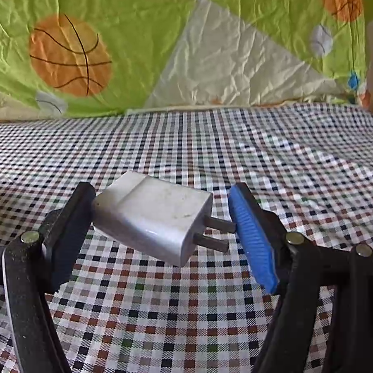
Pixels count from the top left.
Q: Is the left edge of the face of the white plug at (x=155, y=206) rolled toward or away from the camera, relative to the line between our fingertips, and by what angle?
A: Away by 4°
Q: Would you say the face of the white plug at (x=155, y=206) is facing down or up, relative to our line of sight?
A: Up
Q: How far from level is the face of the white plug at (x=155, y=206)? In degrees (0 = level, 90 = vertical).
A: 9°
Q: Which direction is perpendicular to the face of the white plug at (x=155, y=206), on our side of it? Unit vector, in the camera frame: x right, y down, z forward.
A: [-0.01, -0.69, -0.73]
